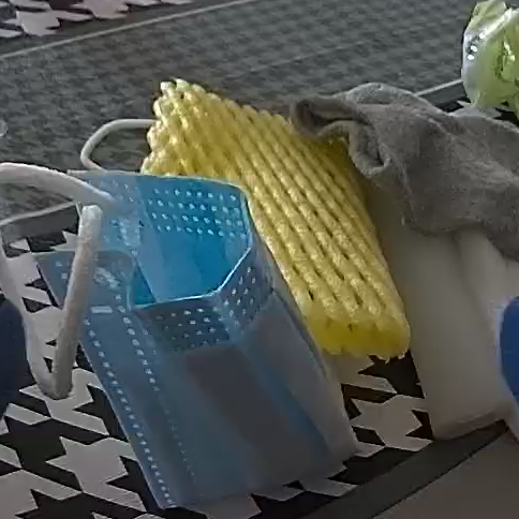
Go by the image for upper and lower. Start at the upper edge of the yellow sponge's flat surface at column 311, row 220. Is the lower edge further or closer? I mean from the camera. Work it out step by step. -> Normal (right, down, forward): x=0.32, y=-0.77, z=-0.55
Result: closer
